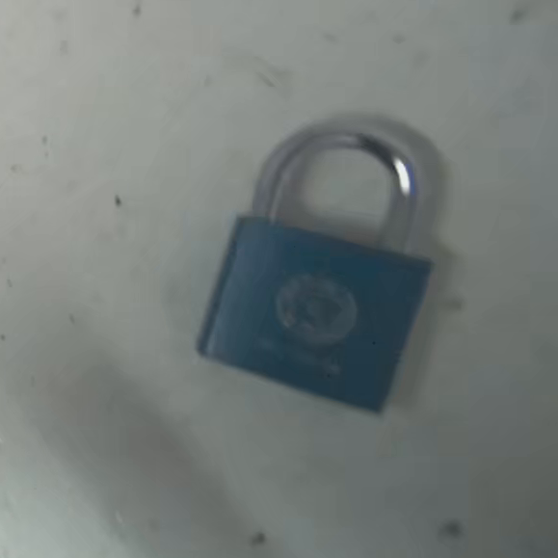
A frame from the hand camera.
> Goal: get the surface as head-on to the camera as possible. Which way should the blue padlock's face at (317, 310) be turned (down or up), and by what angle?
Turn it up by 2°
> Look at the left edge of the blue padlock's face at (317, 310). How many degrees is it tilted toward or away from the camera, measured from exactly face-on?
Toward by 8°
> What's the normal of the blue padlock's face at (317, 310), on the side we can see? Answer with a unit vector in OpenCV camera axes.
x=0.11, y=0.01, z=-0.99
